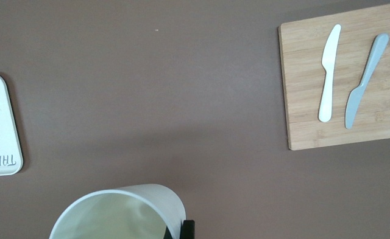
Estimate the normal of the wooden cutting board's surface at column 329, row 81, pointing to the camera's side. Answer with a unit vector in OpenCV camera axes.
(-0.06, 0.05, -1.00)
